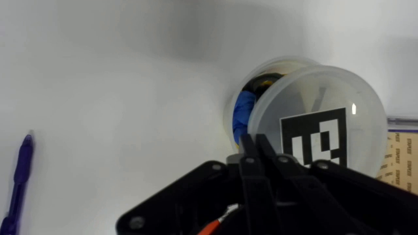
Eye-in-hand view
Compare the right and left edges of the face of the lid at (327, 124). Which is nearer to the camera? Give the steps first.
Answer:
Normal (right, down, forward): x=0.14, y=0.12, z=-0.98
Result: left
